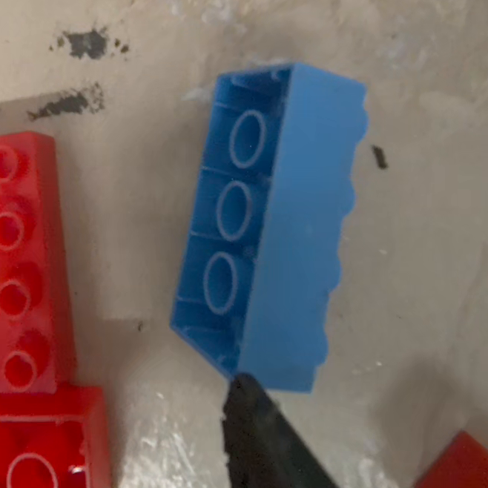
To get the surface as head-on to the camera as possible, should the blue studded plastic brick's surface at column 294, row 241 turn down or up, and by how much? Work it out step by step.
Normal (right, down, forward): [0.50, 0.20, -0.84]
Result: Turn it 13° up.

